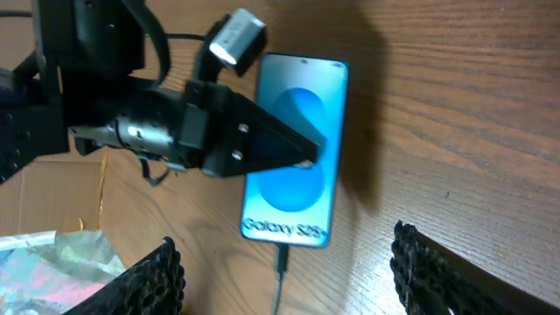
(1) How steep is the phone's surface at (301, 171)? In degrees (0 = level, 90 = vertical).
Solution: 39°
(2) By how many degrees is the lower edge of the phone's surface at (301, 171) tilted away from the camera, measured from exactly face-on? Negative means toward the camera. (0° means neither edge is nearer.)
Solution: 3
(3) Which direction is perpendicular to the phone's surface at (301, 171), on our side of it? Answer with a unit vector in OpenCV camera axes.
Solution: x=-0.08, y=0.00, z=-1.00
